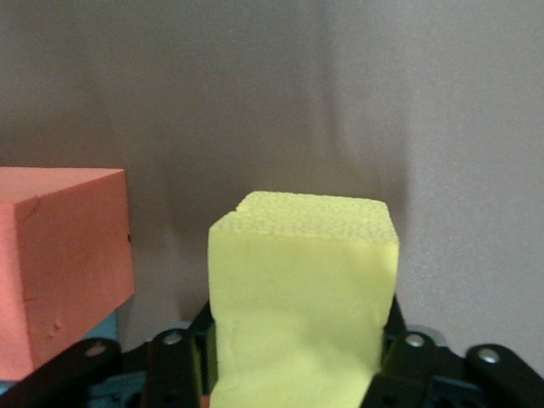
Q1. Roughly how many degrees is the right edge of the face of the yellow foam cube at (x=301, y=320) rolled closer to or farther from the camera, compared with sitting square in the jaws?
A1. 2 degrees closer

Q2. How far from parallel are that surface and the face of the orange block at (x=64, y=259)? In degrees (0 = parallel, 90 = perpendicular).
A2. 89 degrees

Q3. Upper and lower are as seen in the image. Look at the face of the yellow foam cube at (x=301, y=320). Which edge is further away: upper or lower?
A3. lower

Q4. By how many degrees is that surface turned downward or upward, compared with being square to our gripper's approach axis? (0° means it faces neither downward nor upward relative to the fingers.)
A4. 6 degrees down

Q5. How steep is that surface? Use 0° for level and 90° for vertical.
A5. 3 degrees

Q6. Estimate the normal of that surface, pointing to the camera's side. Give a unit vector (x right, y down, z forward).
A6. x=-0.17, y=0.29, z=-0.94

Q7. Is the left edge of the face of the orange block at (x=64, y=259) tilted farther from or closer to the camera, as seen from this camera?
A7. closer

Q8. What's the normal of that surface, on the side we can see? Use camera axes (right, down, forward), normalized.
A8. x=0.98, y=0.02, z=-0.19

